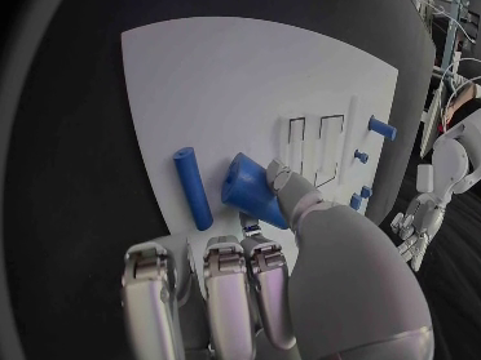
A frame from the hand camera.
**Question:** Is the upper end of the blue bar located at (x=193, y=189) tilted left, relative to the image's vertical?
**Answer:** yep

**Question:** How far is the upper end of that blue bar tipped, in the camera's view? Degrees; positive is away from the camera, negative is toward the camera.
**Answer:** -26

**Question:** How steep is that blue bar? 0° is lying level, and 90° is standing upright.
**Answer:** 1°

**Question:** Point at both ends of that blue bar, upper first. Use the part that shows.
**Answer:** (x=181, y=149) and (x=207, y=227)

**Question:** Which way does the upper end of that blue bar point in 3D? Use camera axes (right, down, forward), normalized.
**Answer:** x=-0.21, y=-0.86, z=-0.46

